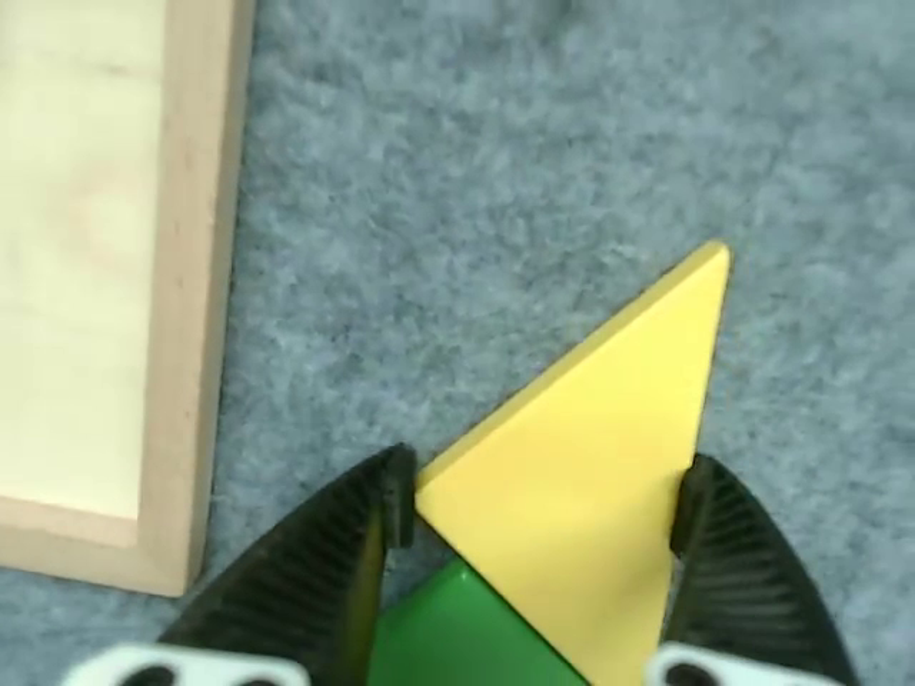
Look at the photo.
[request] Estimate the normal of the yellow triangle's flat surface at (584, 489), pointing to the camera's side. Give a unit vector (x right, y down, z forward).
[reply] [0.01, 0.26, -0.96]
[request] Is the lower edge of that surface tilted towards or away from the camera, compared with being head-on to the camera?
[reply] Away
